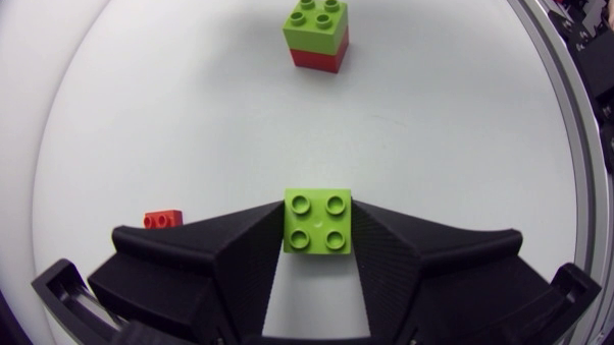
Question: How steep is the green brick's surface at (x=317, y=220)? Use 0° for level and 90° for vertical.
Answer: 6 degrees

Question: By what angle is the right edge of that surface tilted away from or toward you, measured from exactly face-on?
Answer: 2 degrees toward me

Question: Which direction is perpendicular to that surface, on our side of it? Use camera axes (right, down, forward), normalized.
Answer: [-0.09, -0.15, -0.98]

